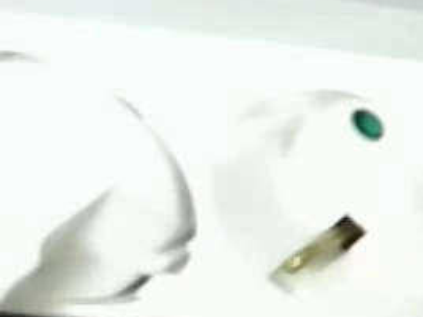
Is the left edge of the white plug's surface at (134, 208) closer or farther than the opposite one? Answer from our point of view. farther
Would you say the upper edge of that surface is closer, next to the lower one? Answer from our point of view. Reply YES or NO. YES
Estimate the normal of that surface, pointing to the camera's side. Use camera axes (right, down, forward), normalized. [-0.50, 0.30, -0.82]
